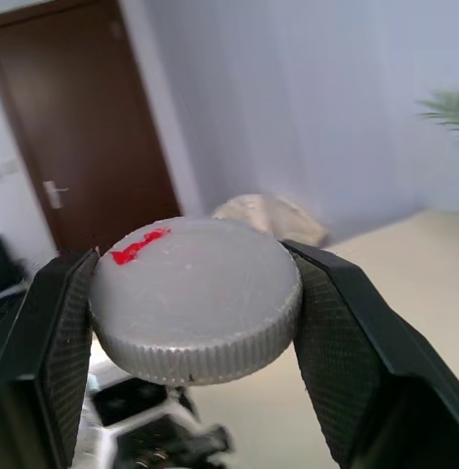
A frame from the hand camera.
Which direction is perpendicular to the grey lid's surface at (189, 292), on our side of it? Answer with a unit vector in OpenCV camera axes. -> x=-0.03, y=-0.82, z=-0.58
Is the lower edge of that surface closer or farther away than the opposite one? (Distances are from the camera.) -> closer
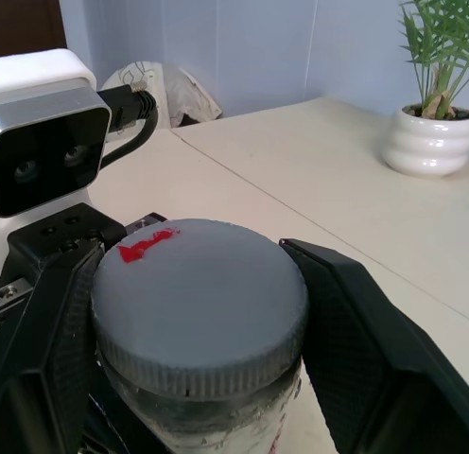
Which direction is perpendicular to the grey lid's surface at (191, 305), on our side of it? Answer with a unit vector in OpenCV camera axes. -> x=0.07, y=-0.77, z=-0.63
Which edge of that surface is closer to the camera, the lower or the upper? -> the lower edge
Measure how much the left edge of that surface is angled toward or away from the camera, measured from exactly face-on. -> 0°
